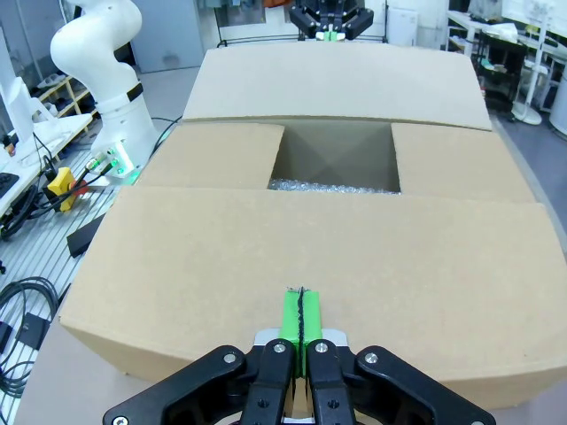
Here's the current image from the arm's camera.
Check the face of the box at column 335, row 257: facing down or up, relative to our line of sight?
Up
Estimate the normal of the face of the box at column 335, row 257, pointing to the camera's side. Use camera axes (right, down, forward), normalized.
[-0.10, -0.67, -0.74]
